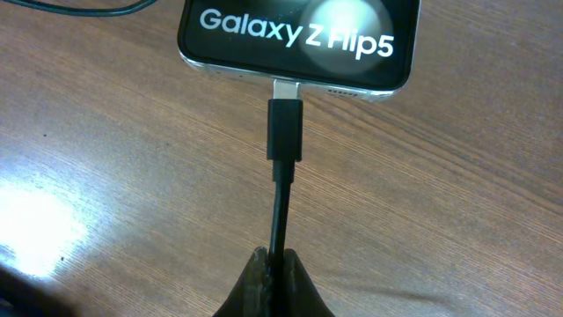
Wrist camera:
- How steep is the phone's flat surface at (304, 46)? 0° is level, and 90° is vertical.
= 9°
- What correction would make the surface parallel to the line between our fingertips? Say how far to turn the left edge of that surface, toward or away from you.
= turn it toward me by 4°
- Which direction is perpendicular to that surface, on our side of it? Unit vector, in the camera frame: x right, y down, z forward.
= [-0.07, -0.04, -1.00]
